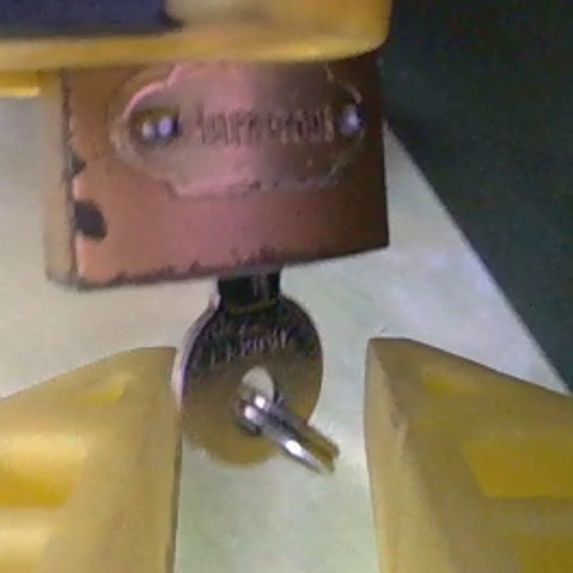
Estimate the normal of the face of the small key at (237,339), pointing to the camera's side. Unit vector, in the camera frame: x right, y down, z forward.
x=0.52, y=0.44, z=-0.73

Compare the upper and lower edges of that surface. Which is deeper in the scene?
lower

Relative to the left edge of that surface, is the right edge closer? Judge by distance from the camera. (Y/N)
N

